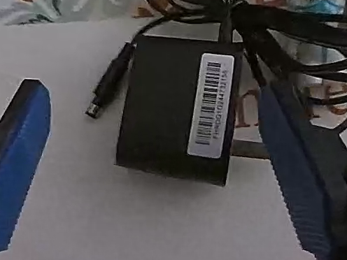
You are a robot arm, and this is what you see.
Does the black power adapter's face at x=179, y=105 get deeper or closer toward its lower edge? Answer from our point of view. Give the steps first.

Normal (right, down, forward): [-0.13, -0.11, -0.99]
Result: Closer

